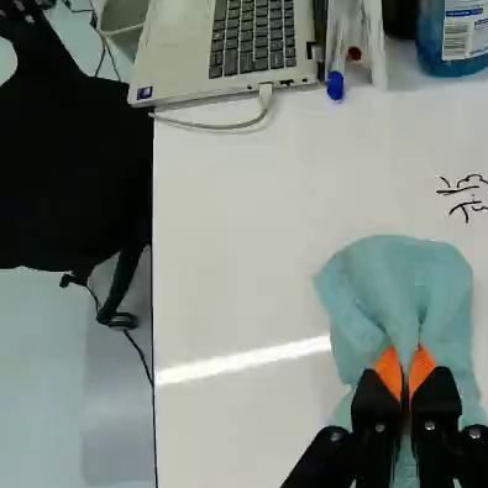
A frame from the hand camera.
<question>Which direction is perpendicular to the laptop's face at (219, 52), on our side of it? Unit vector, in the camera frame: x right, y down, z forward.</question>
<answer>[-0.45, -0.43, -0.78]</answer>
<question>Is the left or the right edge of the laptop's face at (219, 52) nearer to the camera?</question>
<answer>Right</answer>
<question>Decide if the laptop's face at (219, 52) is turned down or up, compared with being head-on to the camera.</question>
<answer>Up</answer>
